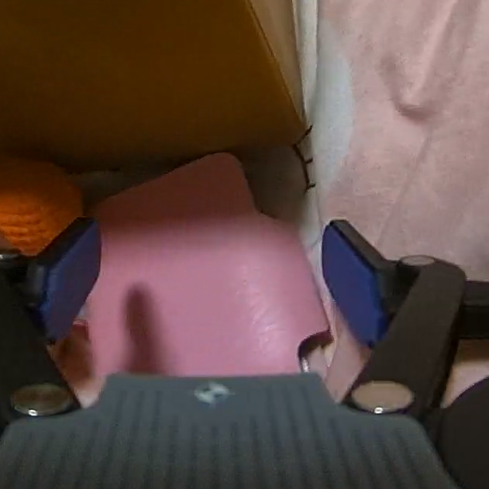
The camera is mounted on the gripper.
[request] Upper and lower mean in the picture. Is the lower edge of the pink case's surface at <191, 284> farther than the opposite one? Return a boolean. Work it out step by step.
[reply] Normal (right, down, forward): x=-0.24, y=-0.27, z=-0.93
Result: False
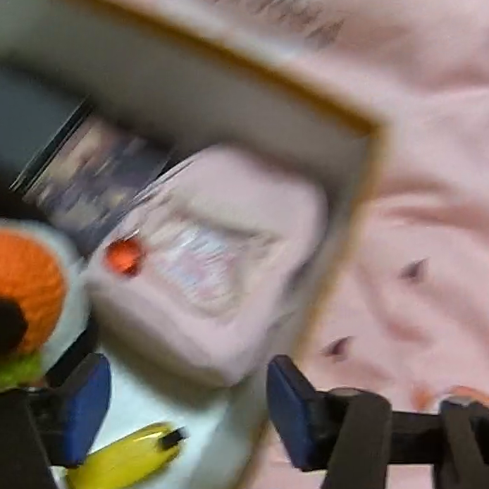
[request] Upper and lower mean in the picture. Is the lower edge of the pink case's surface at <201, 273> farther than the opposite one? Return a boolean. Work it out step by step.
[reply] Normal (right, down, forward): x=0.13, y=-0.46, z=-0.88
Result: False
